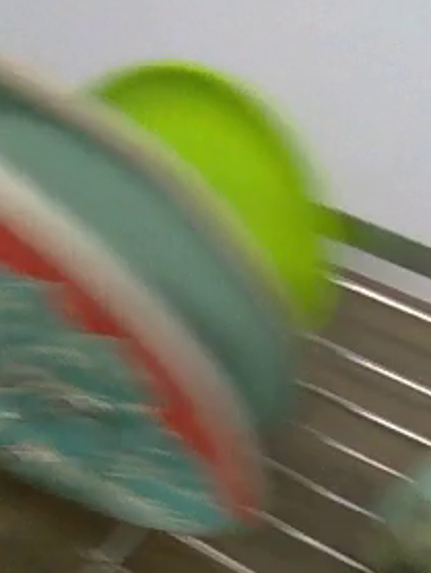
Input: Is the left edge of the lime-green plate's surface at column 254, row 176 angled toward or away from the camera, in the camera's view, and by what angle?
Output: 24 degrees away
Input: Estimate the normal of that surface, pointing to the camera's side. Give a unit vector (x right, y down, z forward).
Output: (-0.45, 0.15, -0.88)
